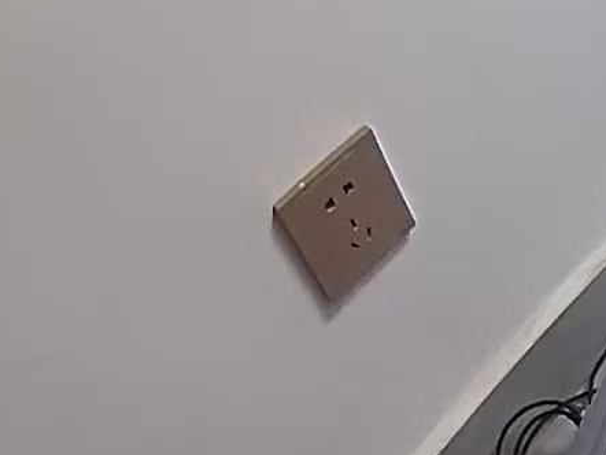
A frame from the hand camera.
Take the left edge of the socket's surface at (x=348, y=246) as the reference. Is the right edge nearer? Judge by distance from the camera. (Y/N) N
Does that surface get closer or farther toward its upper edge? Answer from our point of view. Closer
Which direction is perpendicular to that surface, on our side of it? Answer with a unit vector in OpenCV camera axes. [0.40, 0.29, -0.87]
